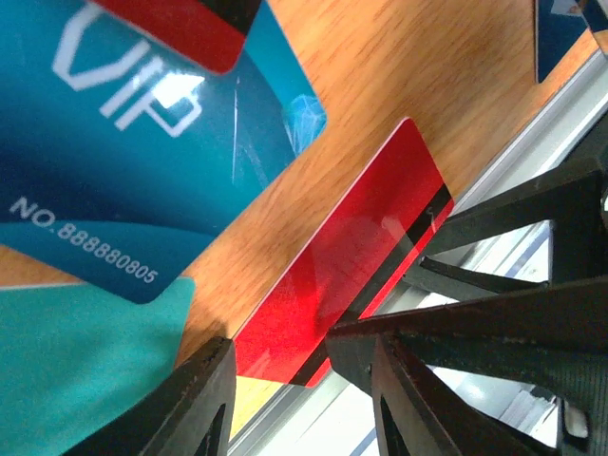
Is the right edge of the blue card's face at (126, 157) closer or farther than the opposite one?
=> farther
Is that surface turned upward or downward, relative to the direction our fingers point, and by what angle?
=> down by 12 degrees
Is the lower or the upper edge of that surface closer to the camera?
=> upper
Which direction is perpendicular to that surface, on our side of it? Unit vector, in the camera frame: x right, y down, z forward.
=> (0.59, 0.50, -0.63)
